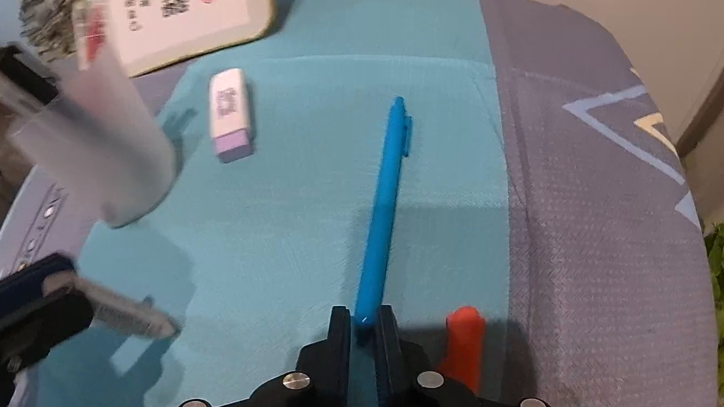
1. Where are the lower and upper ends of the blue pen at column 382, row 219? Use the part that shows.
column 360, row 341 and column 403, row 97
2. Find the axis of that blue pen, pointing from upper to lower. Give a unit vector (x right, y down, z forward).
[-0.18, 0.83, -0.53]
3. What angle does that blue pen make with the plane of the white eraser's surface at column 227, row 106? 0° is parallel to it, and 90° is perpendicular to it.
6°
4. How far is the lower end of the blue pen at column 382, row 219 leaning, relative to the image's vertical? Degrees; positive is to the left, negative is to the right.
10
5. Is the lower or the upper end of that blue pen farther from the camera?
the upper end
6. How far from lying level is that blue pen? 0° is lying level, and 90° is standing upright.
0°
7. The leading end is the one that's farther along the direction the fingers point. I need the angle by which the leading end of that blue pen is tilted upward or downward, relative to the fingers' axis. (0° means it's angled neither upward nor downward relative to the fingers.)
47° upward
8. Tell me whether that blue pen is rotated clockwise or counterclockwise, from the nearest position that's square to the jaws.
clockwise
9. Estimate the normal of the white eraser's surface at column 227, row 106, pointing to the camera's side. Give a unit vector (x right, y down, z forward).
[-0.07, -0.46, -0.88]
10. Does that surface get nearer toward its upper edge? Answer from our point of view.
no
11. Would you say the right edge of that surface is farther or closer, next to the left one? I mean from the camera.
closer
